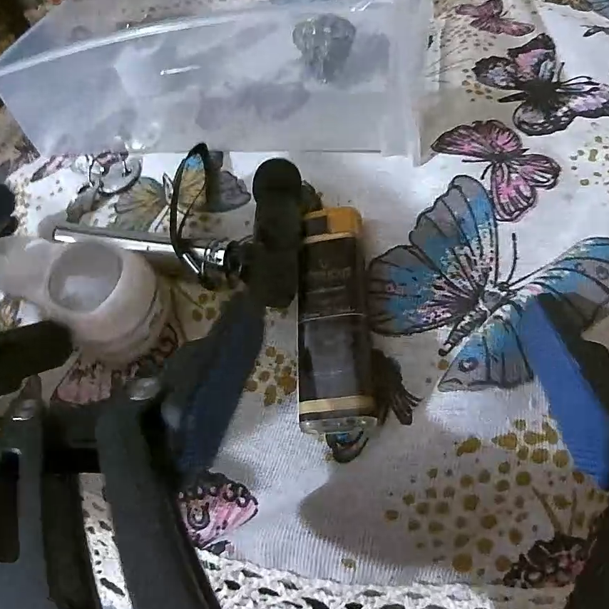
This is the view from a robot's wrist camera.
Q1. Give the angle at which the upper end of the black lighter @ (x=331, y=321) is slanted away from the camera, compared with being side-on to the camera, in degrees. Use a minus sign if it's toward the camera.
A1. 27

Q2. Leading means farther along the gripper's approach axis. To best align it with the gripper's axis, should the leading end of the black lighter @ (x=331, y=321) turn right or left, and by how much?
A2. turn it right by 6°

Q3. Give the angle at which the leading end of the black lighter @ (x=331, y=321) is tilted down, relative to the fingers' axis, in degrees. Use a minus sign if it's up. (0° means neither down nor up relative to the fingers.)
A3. -33

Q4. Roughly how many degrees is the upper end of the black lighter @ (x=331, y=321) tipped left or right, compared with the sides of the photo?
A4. left by 1°

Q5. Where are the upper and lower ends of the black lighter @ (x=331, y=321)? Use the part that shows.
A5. (x=331, y=207) and (x=335, y=434)

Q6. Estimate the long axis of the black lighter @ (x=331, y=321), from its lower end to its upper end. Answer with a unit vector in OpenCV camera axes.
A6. (0.03, -0.89, 0.46)

